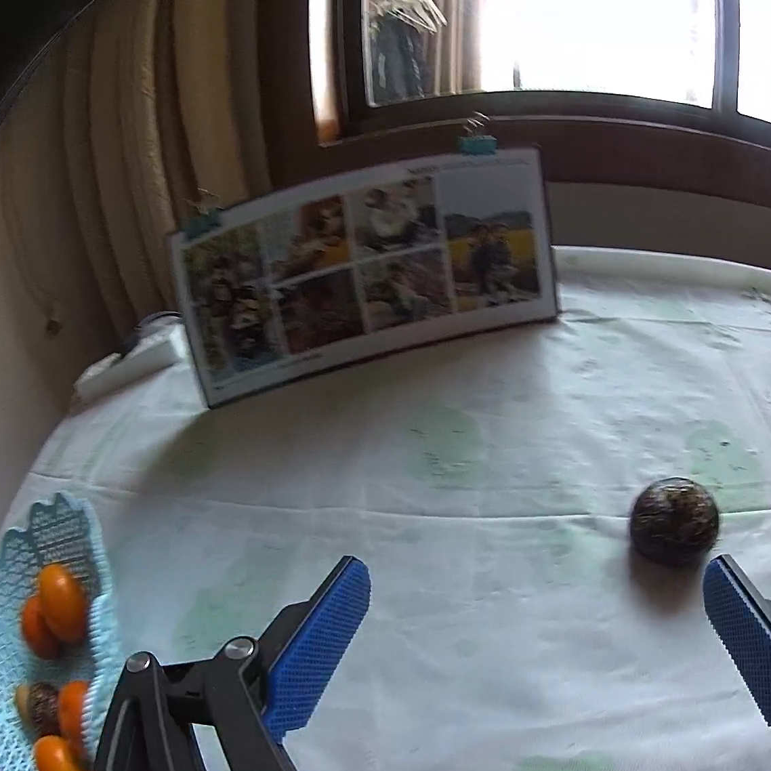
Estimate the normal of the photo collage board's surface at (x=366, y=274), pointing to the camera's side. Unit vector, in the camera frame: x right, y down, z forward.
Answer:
(0.01, 0.27, -0.96)
